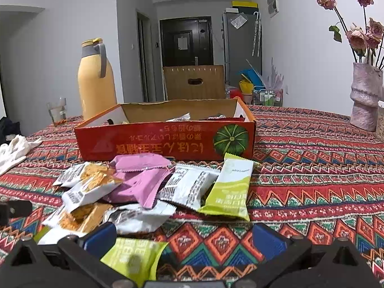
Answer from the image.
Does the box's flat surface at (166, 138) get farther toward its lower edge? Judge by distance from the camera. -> yes
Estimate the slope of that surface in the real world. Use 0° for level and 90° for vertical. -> 87°
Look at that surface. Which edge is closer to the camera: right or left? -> the right edge
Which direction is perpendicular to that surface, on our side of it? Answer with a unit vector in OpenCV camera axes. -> x=-0.09, y=0.41, z=-0.91
